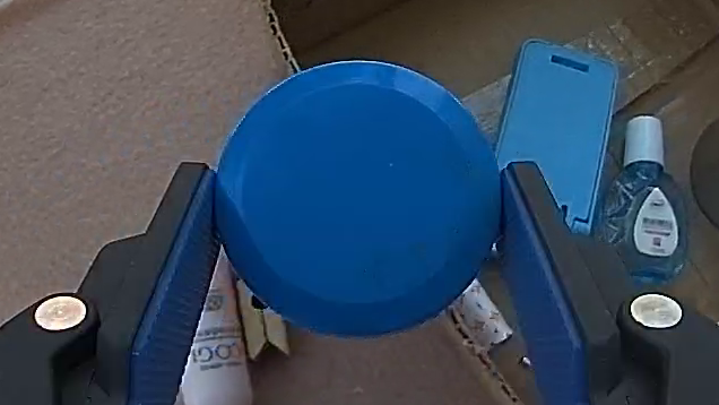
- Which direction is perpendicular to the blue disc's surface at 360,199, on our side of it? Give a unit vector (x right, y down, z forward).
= [-0.02, -0.04, -1.00]
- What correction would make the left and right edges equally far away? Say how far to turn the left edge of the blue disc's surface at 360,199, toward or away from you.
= turn it 1 deg toward me
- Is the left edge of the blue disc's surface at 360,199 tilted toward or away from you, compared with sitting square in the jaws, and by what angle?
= 2 deg away from me
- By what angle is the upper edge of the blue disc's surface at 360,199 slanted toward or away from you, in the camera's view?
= 3 deg away from me
